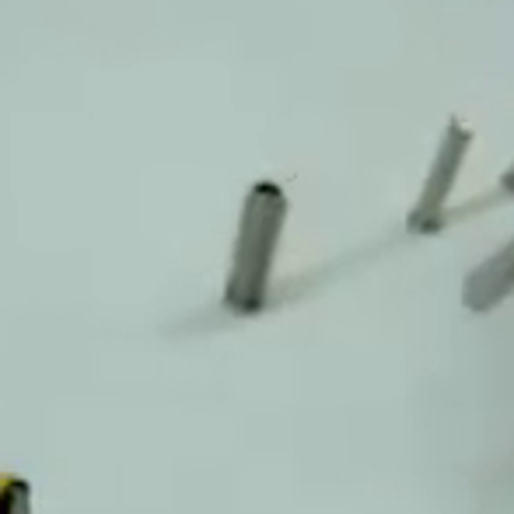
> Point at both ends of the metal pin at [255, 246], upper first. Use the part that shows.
[270, 183] and [240, 310]
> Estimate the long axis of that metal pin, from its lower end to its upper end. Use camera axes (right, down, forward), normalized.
[0.17, -0.71, -0.68]
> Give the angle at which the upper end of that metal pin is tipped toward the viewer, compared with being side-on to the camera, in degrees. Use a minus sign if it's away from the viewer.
43
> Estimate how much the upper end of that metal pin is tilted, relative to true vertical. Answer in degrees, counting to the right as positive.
1
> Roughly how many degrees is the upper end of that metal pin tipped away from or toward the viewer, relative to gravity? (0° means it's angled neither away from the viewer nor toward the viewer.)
away by 2 degrees
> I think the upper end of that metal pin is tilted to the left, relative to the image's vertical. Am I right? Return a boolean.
false
